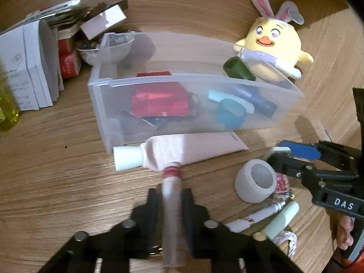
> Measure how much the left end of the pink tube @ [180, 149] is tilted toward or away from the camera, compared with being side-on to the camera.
Toward by 28°.
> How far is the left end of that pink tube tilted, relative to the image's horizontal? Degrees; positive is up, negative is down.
-9
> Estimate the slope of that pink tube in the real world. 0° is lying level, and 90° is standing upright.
4°.
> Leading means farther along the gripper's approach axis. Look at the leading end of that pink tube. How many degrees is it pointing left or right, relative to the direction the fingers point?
Right by 70°.
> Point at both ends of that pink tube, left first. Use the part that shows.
[114, 159] and [246, 139]
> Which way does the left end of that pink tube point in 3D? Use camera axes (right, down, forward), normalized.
x=-0.91, y=0.11, z=-0.41
